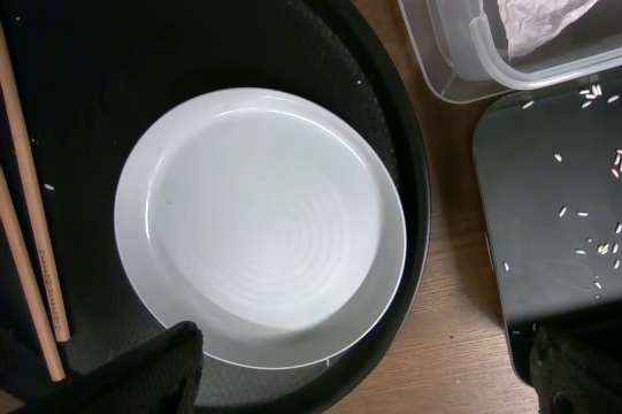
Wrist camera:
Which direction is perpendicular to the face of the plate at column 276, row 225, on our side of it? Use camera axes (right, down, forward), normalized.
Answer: (-0.17, 0.25, -0.95)
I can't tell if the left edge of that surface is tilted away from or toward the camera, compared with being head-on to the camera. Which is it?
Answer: away
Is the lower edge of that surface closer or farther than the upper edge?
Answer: farther
